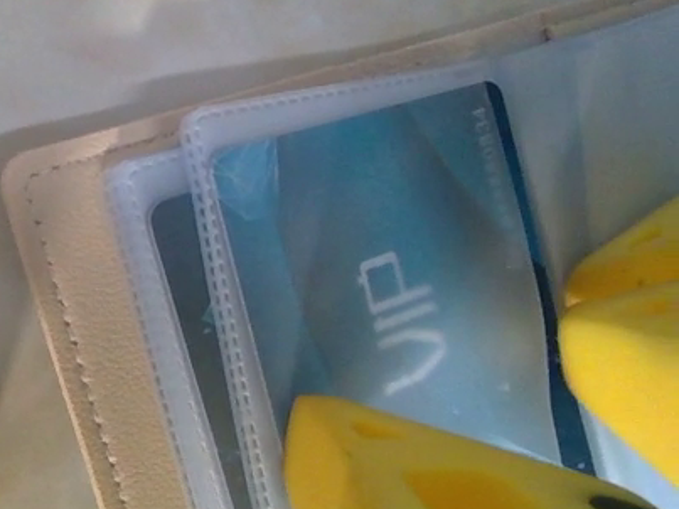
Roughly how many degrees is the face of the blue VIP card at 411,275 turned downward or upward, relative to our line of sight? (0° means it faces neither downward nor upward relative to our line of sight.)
Down by 5 degrees
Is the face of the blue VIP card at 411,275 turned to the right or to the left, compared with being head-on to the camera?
Right
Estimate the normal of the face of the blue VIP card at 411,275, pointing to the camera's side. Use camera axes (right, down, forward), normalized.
(0.55, 0.04, -0.83)
